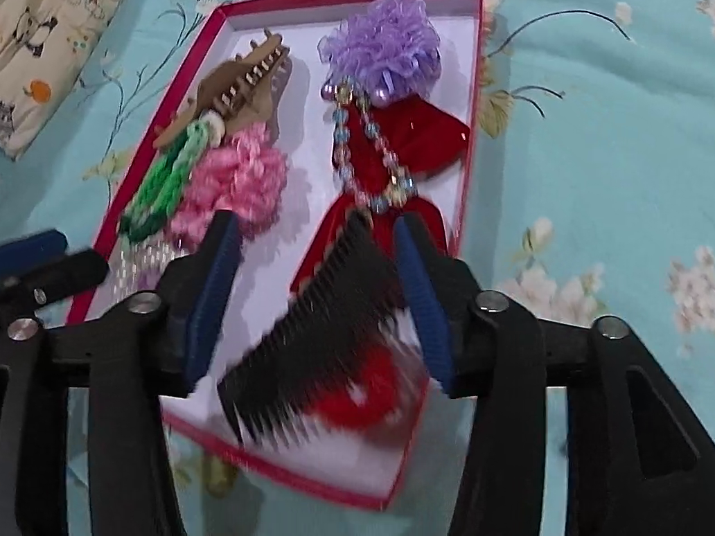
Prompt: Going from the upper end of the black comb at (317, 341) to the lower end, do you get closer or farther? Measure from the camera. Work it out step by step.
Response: Ends: lower (231, 435); upper (396, 239)
Axis, upper to lower (right, down, forward): [-0.55, 0.75, 0.36]
Result: Farther

